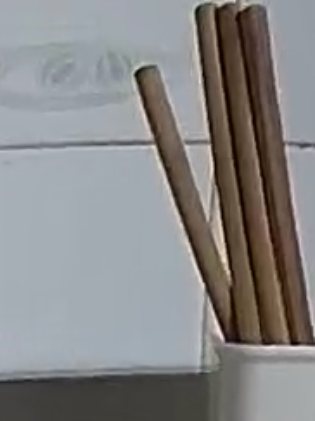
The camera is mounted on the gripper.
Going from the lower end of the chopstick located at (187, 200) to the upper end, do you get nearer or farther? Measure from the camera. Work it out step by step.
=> Ends: upper (144, 64); lower (234, 335)
Axis, lower to upper (right, down, forward): (-0.34, -0.89, -0.29)
Result: nearer
